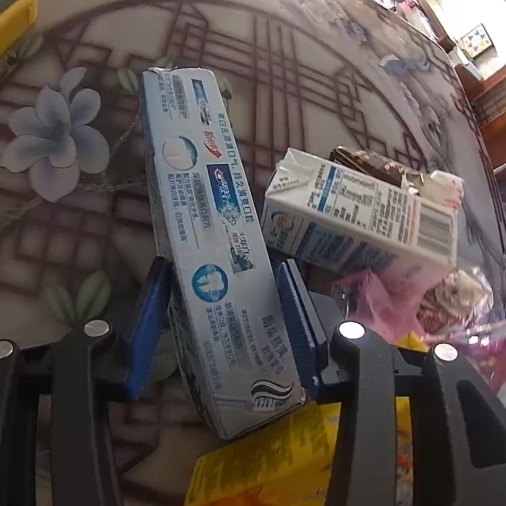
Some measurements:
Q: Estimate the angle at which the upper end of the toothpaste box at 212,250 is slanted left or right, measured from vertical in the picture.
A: left by 13 degrees
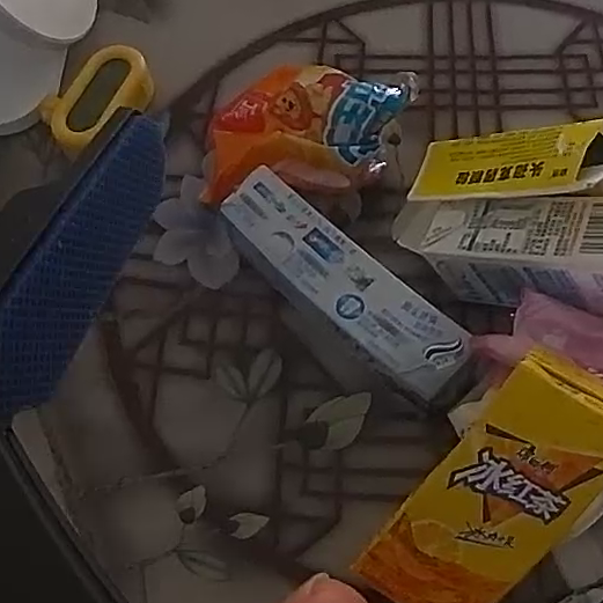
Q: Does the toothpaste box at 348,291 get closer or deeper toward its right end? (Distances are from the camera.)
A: closer
